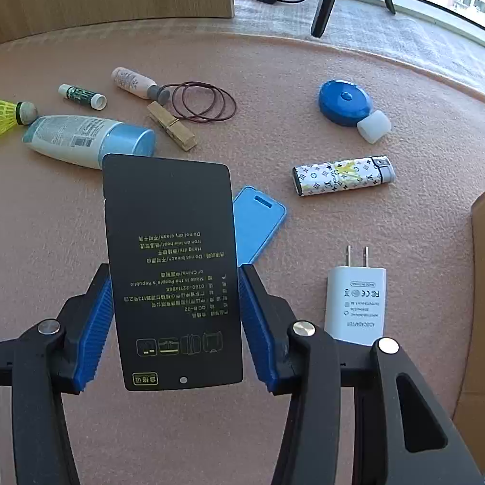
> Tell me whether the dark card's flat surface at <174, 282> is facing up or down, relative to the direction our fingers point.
up
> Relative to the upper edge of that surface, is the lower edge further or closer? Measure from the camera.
further
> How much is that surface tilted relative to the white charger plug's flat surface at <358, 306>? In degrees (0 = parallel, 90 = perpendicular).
30 degrees
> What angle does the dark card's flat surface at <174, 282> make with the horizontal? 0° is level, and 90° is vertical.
30 degrees
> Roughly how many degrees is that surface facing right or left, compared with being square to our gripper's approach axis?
2 degrees right
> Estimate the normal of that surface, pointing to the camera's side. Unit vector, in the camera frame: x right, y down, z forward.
x=0.26, y=0.10, z=-0.96
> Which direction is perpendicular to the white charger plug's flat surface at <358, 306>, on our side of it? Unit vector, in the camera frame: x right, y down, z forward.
x=-0.01, y=-0.34, z=-0.94
